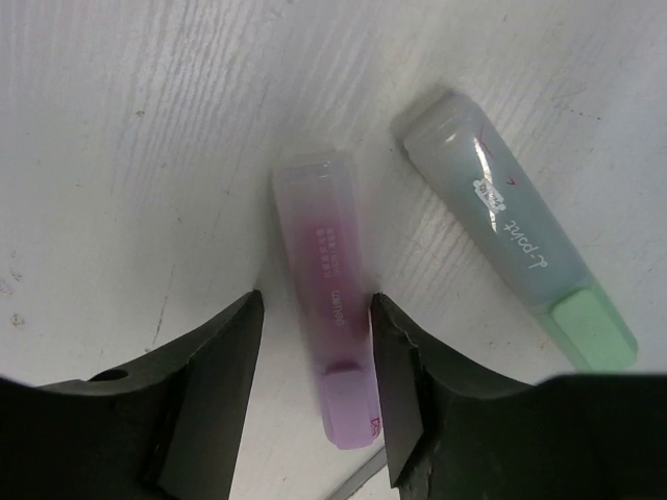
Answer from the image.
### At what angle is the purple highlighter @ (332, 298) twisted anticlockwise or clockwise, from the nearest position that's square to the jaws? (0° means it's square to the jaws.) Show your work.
Ends: upper (307, 159); lower (359, 447)
Axis, lower to upper (right, down, forward): x=-0.16, y=-0.92, z=-0.35
Fingers: x=0.01, y=-0.77, z=0.64
Result: anticlockwise by 11°

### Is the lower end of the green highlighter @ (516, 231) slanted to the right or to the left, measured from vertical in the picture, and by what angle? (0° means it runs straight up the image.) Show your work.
Ends: lower (616, 371); upper (428, 110)
Result: right by 36°

